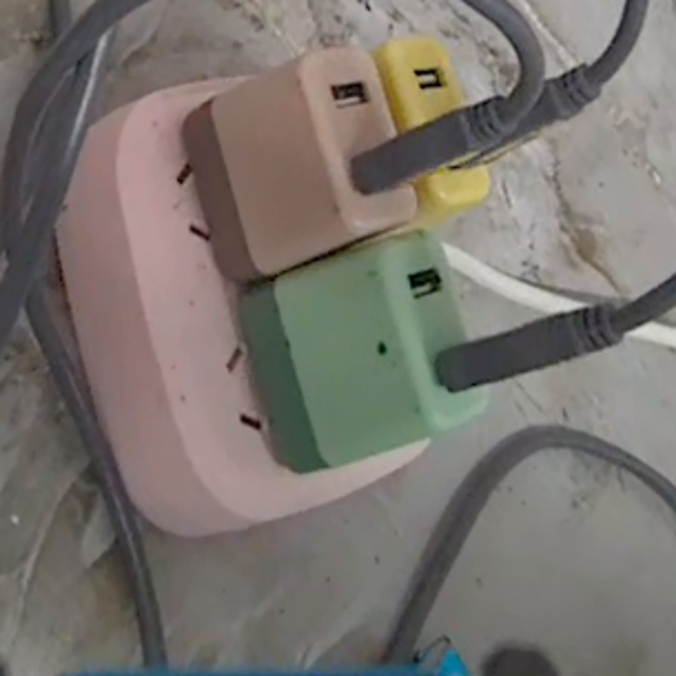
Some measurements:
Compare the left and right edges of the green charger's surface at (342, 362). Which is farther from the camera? Left
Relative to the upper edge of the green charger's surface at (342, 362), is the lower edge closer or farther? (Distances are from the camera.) Farther
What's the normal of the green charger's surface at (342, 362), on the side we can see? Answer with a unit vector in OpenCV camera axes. [-0.40, 0.27, -0.88]
